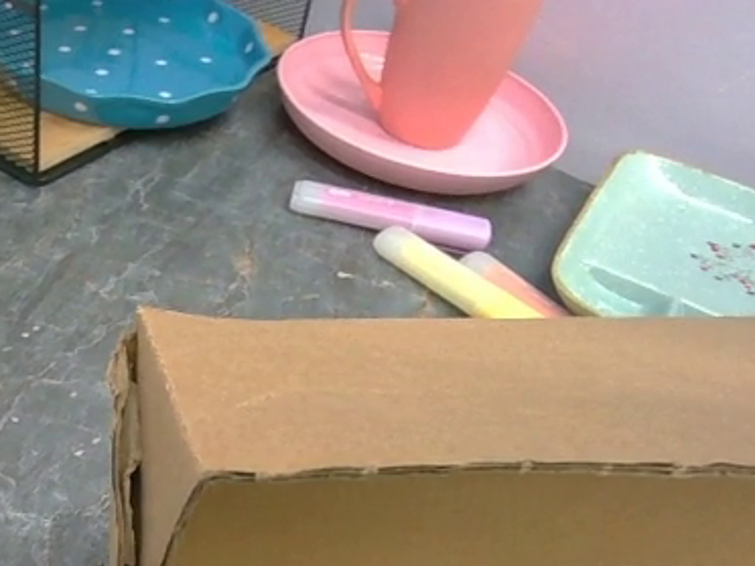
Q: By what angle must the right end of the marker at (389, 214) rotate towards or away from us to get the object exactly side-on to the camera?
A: turn it 5 degrees towards us
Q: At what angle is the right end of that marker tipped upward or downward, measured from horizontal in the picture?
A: 12 degrees down
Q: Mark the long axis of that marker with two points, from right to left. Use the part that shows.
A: (491, 236) and (291, 194)
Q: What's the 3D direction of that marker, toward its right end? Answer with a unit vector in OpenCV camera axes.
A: x=0.97, y=0.24, z=0.09
